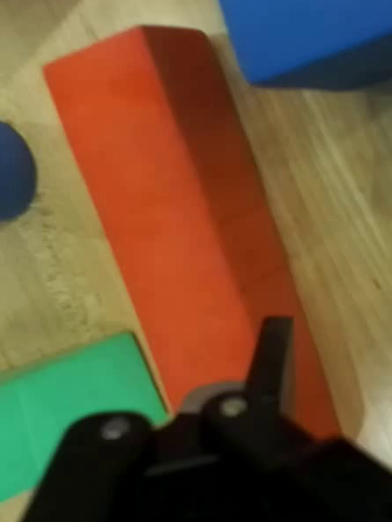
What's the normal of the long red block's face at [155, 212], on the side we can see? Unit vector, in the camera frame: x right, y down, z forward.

x=-0.47, y=0.20, z=-0.86

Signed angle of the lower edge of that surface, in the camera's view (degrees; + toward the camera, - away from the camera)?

-9

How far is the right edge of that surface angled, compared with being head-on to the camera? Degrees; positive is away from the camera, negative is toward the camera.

-32

